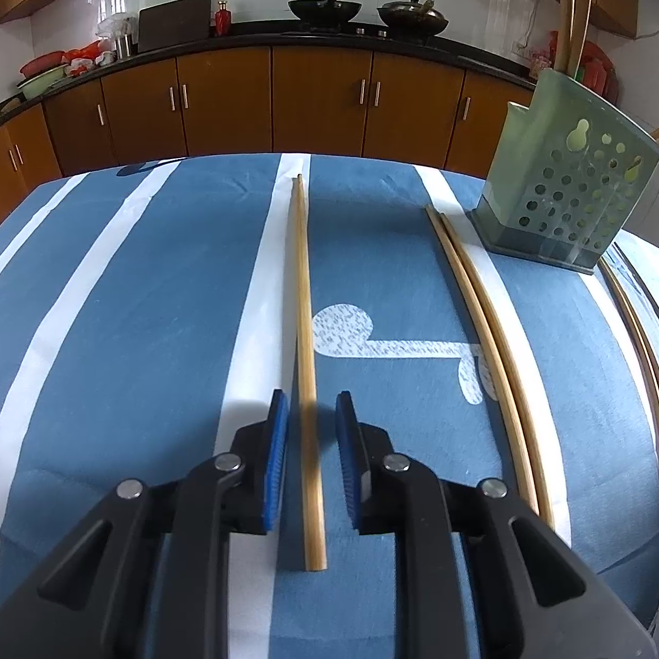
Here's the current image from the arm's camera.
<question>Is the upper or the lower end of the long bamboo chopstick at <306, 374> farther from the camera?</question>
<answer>Upper</answer>
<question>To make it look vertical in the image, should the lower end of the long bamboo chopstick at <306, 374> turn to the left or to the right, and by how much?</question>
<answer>Turn it left by 2 degrees</answer>
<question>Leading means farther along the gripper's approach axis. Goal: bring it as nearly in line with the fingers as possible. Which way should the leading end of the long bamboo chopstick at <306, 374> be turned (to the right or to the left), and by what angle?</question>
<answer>Turn it right by 3 degrees</answer>
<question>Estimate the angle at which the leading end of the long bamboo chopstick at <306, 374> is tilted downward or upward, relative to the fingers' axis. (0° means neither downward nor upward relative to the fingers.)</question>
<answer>Up by 36 degrees</answer>
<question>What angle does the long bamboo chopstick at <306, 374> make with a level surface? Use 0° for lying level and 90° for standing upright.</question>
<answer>0 degrees</answer>
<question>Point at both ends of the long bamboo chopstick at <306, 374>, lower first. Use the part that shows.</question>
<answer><315, 571> and <300, 174></answer>
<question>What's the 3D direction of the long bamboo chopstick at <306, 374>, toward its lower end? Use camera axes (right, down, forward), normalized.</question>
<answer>x=0.08, y=0.79, z=-0.61</answer>
